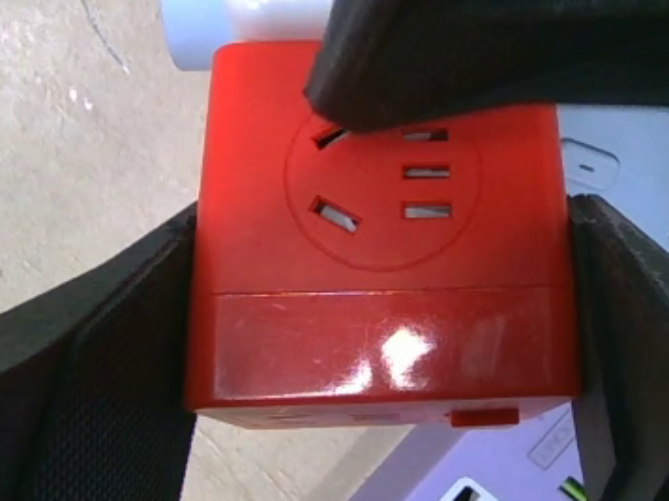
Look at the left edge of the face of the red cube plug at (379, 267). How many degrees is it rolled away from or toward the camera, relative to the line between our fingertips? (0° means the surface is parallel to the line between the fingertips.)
Toward by 1°.
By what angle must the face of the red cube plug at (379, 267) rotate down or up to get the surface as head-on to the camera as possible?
Turn it down by 9°.
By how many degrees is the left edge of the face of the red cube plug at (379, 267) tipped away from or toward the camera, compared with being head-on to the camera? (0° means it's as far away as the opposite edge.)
Away by 3°.
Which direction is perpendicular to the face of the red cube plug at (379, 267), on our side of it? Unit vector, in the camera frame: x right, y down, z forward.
x=-0.10, y=-0.17, z=-0.98
